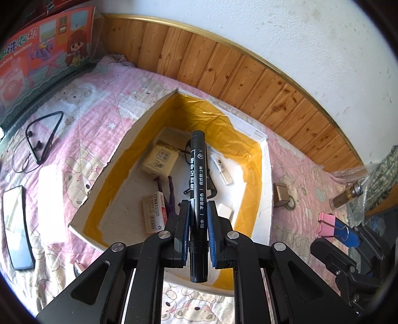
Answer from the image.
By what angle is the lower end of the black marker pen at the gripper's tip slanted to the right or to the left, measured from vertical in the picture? to the left by 1 degree
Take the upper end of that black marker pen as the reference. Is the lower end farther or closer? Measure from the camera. closer
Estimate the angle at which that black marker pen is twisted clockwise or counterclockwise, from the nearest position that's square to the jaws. clockwise by 1 degree
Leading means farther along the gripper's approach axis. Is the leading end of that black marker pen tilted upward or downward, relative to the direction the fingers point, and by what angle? upward by 49 degrees
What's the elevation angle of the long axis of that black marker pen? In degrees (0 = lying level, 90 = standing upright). 8 degrees
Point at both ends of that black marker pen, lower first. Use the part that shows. <198, 283> and <199, 130>
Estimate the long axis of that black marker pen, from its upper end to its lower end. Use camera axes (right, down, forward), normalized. x=-0.01, y=0.90, z=-0.43
